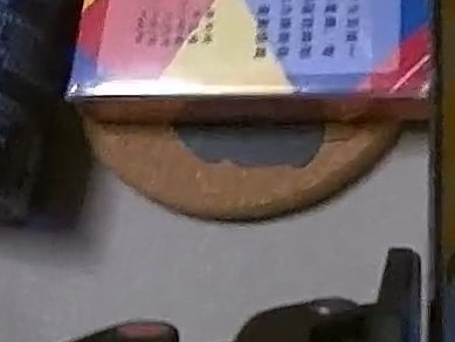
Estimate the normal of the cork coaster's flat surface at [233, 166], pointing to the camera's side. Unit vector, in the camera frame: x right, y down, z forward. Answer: (-0.25, -0.16, -0.95)
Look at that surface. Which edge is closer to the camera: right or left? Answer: the right edge
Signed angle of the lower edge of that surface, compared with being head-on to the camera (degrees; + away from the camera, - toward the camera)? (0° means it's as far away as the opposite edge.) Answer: -10
